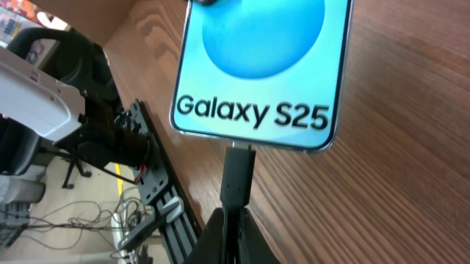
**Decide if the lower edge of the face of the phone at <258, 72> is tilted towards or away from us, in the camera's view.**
Towards us.

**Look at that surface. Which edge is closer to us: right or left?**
The right edge.

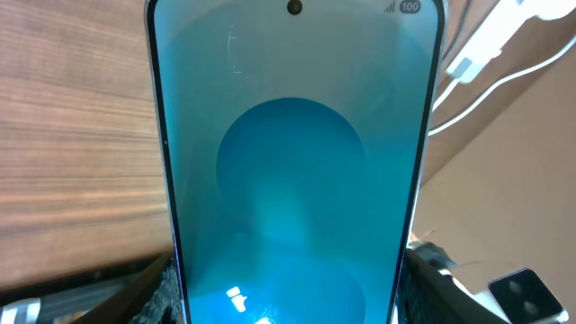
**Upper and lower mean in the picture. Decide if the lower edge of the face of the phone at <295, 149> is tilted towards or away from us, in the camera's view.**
Away from us.

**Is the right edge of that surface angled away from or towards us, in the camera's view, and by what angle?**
2° away from us.

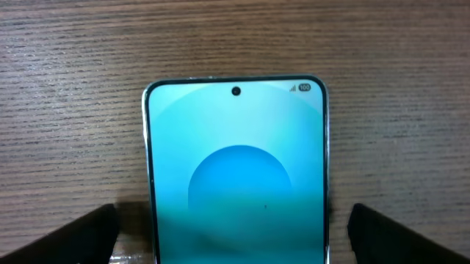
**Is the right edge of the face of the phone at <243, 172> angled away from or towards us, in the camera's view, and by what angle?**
4° away from us.

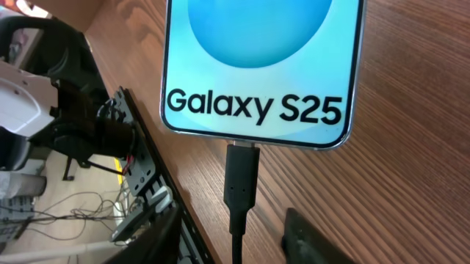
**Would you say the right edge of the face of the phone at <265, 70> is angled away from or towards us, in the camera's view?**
Towards us.

